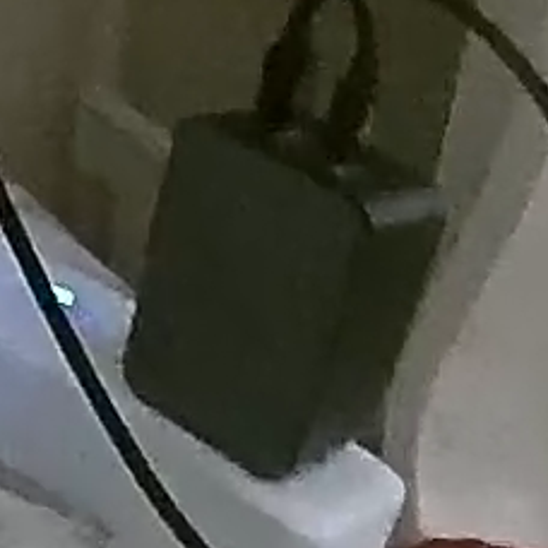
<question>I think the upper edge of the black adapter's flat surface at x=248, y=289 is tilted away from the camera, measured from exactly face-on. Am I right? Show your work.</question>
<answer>Normal (right, down, forward): (-0.43, 0.22, -0.87)
Result: No</answer>
